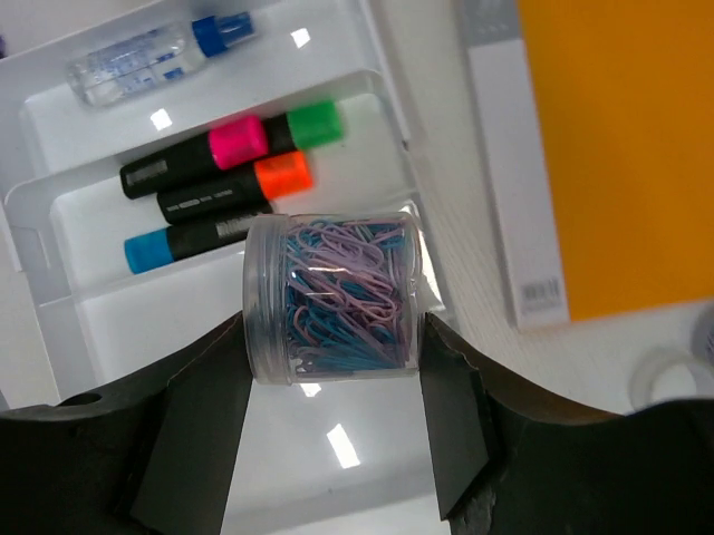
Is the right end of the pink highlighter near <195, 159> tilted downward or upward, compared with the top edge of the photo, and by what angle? 22° up
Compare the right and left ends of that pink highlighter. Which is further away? Left
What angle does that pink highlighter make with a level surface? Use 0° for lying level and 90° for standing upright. 7°
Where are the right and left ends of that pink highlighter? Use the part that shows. <264, 132> and <122, 188>
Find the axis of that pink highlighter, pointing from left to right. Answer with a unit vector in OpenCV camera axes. (0.94, -0.28, -0.22)
